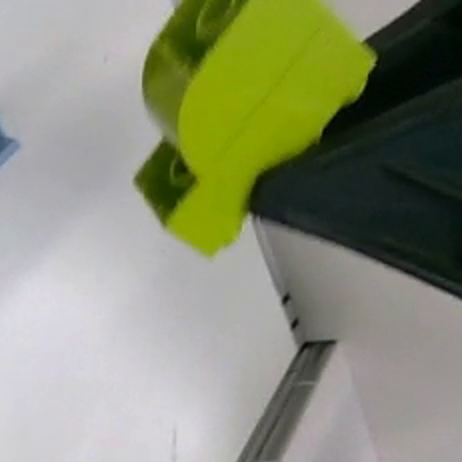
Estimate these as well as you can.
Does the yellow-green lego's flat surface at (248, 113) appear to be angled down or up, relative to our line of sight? Down
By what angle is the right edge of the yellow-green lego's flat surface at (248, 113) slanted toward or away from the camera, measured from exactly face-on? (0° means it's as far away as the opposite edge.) Away from the camera by 21 degrees
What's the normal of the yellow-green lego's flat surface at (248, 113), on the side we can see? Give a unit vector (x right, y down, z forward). x=0.33, y=0.46, z=-0.83
